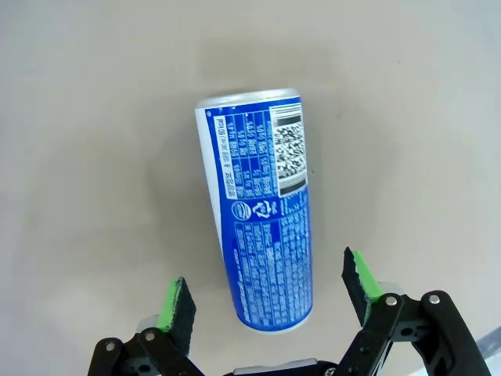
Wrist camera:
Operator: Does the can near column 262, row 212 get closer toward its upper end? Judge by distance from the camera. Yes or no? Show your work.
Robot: Ends: upper column 245, row 93; lower column 278, row 331
Axis, lower to upper (right, down, forward): (-0.14, -0.93, -0.33)
Result: yes
